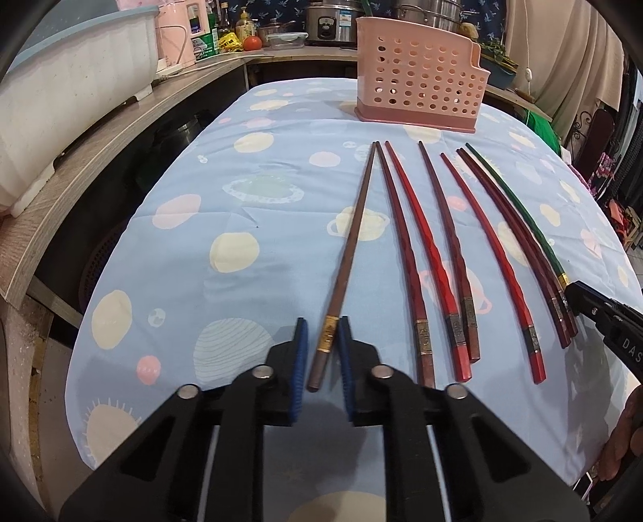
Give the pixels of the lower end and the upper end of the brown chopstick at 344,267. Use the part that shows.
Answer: 311,391 and 374,142
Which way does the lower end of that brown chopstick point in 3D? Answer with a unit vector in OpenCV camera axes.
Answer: (-0.26, 0.79, -0.56)
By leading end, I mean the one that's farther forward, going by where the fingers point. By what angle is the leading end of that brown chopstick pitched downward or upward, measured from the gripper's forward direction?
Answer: 40° up
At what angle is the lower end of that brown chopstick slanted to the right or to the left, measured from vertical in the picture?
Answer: 14° left
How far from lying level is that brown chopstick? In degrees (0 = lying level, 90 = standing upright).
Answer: 0°
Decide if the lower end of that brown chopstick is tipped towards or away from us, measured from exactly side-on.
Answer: towards
